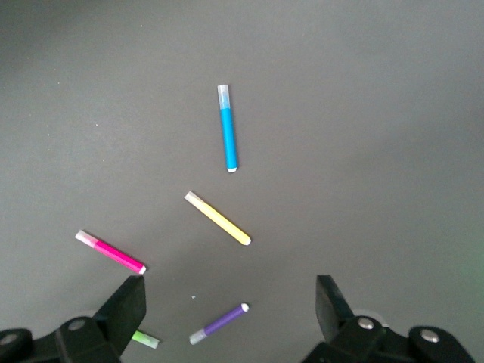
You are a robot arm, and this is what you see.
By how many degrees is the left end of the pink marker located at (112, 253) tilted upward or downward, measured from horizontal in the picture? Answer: 29 degrees up
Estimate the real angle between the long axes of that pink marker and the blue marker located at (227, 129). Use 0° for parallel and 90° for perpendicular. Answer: 54 degrees
